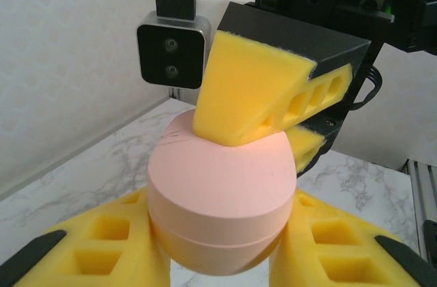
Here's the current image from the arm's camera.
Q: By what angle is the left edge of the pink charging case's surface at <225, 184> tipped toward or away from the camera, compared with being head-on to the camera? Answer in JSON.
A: {"direction": "toward", "degrees": 5}
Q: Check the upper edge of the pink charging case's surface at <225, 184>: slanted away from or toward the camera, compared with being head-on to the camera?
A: Away.
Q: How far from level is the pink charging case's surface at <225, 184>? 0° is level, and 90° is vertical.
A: 3 degrees.
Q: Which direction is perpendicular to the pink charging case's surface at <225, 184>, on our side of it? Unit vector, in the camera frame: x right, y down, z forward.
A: x=0.05, y=-0.78, z=-0.62
